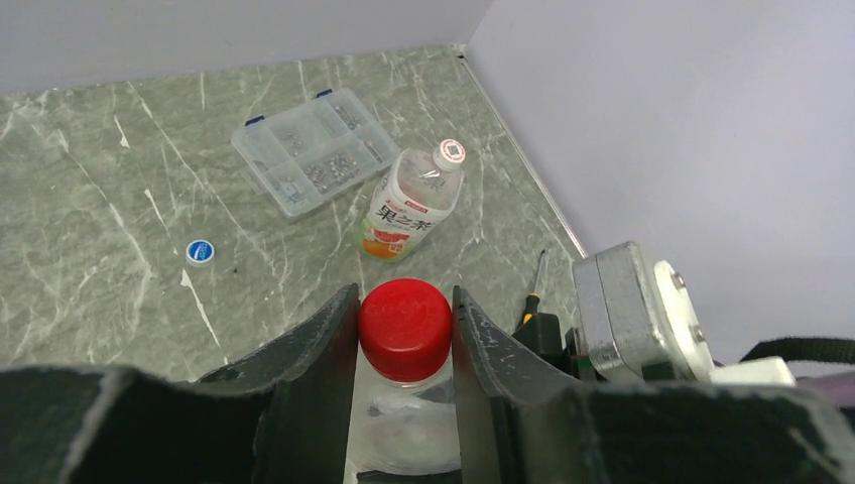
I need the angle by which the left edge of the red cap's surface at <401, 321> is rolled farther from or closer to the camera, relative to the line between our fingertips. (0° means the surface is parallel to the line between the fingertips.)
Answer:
Closer by 4 degrees.
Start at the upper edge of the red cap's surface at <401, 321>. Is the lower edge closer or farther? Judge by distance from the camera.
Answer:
Closer.
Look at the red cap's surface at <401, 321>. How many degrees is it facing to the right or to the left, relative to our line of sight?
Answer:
Right by 2 degrees.
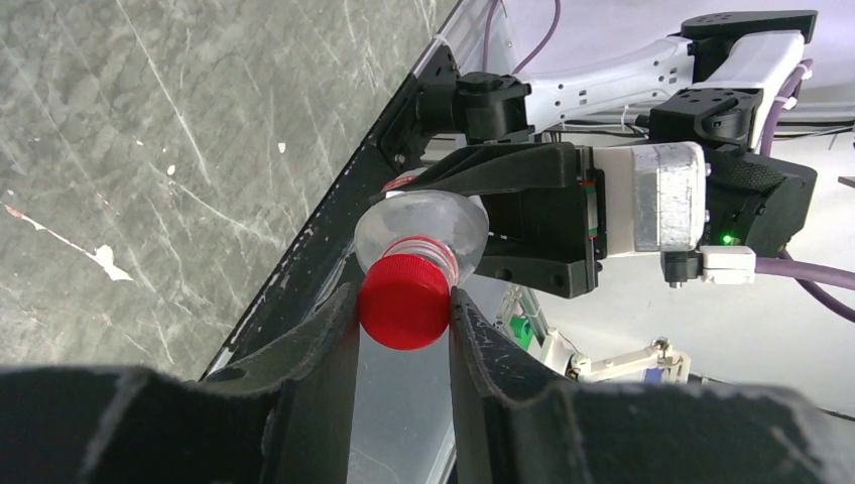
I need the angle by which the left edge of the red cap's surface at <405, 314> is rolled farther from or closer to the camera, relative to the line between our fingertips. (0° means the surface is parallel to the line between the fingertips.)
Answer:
0 degrees.
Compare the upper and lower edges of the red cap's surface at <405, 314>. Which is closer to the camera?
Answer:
Upper.
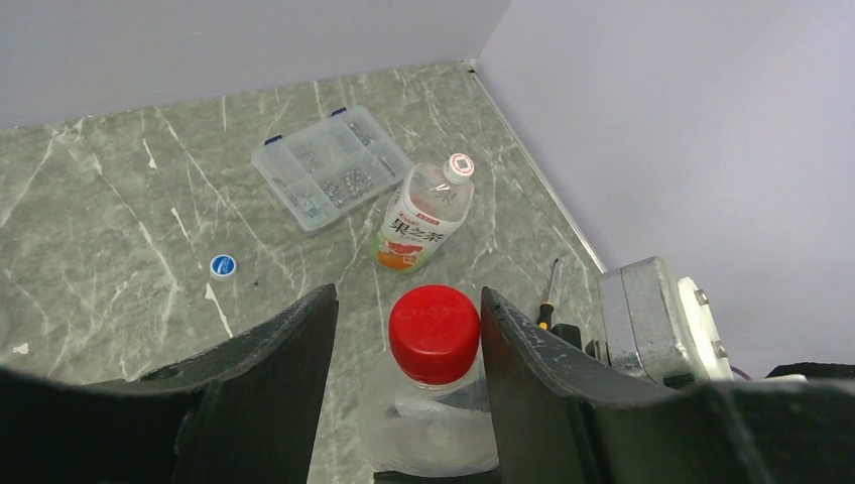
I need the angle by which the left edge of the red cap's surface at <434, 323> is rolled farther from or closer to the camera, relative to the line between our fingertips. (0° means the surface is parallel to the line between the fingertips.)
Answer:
Farther by 2 degrees.
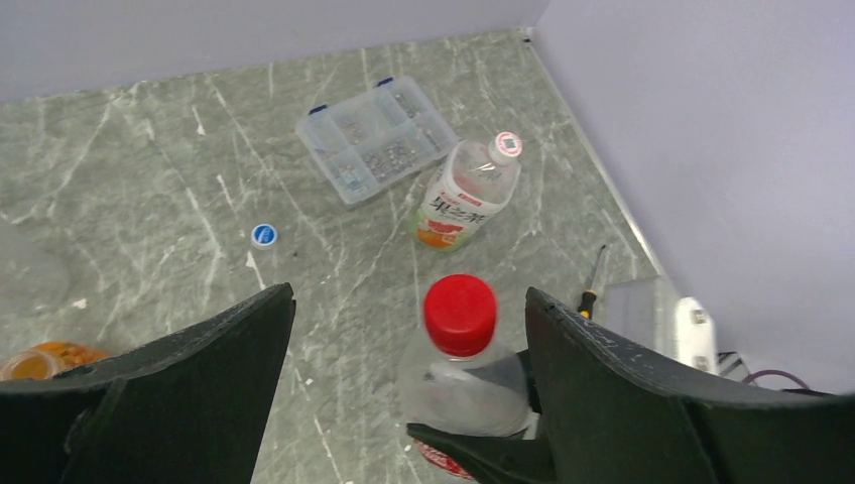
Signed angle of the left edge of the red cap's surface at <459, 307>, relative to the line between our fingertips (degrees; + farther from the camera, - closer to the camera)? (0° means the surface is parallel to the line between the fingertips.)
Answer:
8
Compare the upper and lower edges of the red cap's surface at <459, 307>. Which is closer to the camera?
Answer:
Lower.
